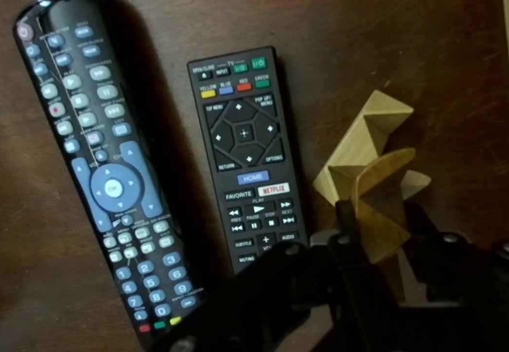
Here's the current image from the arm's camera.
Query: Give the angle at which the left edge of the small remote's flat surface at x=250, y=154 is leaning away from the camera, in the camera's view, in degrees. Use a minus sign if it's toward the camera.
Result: 13
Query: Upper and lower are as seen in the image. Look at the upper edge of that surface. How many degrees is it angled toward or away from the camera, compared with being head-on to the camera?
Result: Toward by 6°.
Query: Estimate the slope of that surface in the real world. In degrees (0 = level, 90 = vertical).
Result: 0°.
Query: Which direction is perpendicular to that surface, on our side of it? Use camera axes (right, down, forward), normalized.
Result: x=-0.21, y=0.16, z=-0.96
